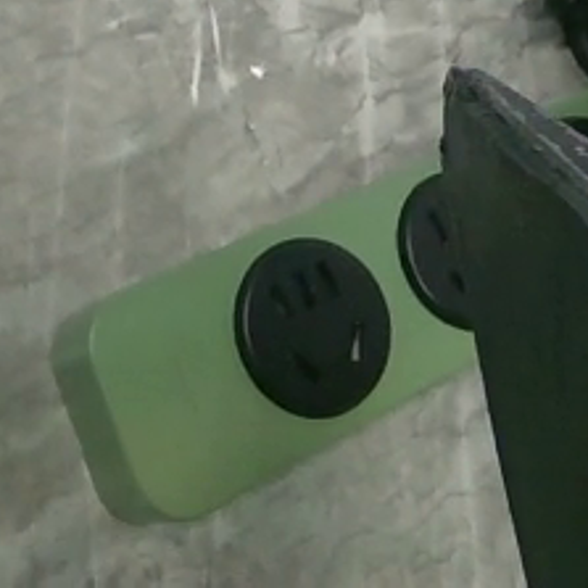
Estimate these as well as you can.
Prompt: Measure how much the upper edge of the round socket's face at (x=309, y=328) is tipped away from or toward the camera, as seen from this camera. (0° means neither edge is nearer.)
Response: Away by 8 deg

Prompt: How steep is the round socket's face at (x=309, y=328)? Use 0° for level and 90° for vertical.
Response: 4 deg

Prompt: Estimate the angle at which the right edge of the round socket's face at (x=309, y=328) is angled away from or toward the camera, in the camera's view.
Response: Away by 29 deg

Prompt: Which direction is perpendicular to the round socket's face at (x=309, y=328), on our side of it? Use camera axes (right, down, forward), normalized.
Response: (0.47, -0.14, -0.87)

